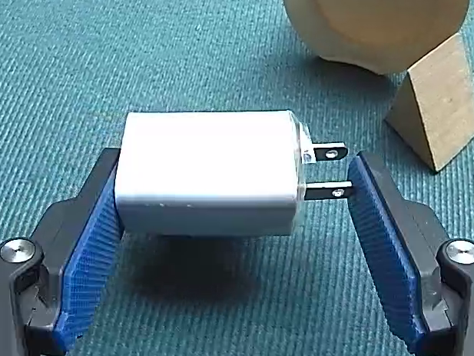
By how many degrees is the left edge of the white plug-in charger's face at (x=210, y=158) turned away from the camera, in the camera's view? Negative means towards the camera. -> 3
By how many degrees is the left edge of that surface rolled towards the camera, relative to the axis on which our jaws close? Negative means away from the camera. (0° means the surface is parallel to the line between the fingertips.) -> 0
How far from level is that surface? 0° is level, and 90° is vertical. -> 4 deg.
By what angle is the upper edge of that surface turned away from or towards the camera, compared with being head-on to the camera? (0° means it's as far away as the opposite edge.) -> 28 deg away.
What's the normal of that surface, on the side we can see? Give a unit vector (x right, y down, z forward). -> [0.01, -0.43, -0.90]
